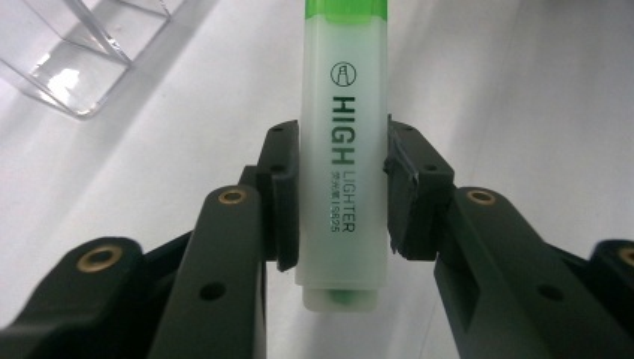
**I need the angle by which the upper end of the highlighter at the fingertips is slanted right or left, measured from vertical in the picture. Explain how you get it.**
Ends: upper (348, 0); lower (339, 312)
Result: 2° right

